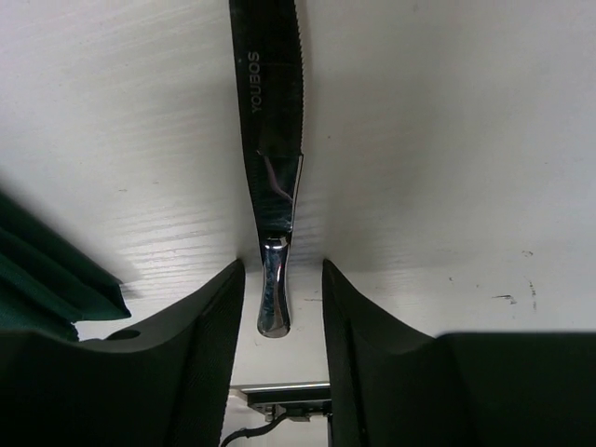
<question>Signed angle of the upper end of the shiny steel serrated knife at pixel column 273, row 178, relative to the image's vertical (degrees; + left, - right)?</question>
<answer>2</answer>
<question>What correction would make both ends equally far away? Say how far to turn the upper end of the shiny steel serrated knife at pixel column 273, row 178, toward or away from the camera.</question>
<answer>turn it away from the camera by 54 degrees</answer>
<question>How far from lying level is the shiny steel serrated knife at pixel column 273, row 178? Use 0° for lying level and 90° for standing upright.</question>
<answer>2 degrees</answer>
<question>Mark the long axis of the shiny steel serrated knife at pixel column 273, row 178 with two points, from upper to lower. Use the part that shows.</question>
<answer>column 268, row 0 and column 277, row 337</answer>
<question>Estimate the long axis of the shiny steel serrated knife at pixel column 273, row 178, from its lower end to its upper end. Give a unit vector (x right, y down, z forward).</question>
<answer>[0.03, -0.64, -0.77]</answer>
